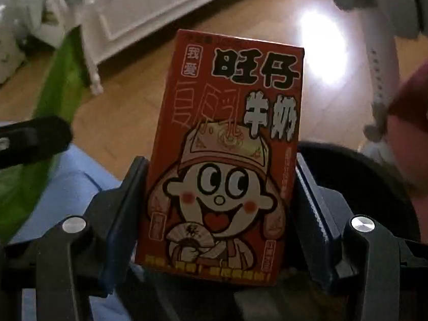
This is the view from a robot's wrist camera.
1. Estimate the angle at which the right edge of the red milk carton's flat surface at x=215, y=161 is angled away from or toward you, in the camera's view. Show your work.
Normal (right, down, forward): x=-0.05, y=-0.06, z=-1.00
Result: Toward me by 3 deg
